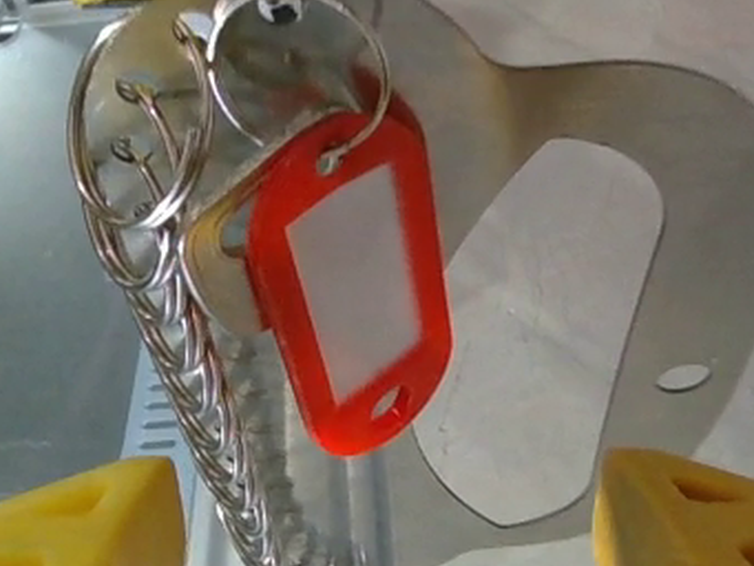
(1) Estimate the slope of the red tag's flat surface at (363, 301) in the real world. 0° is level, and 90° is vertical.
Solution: 77 degrees
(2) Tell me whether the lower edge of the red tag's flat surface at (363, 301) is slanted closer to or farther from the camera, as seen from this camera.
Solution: farther from the camera
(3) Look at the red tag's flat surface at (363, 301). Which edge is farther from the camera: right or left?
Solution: the right edge
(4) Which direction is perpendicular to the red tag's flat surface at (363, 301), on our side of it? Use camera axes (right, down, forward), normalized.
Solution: x=0.47, y=0.50, z=-0.73
